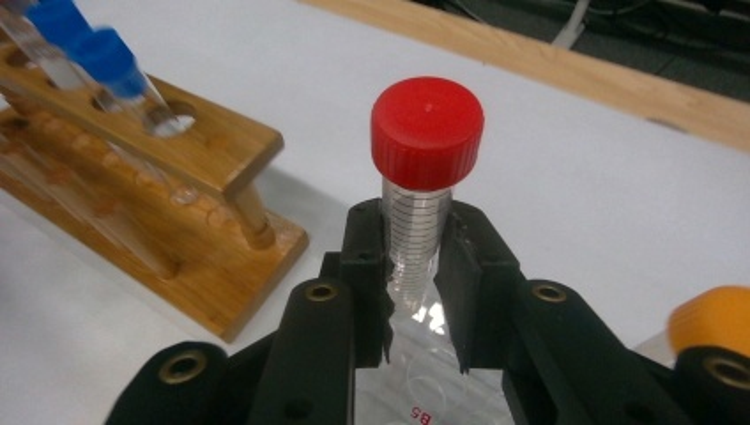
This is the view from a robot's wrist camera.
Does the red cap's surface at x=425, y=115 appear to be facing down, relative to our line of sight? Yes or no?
No.
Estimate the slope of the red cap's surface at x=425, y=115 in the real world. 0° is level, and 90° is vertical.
4°.
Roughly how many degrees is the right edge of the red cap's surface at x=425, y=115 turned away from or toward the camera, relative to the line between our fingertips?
2° toward.
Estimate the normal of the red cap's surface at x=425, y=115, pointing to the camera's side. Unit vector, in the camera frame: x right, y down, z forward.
x=-0.03, y=-0.53, z=-0.85
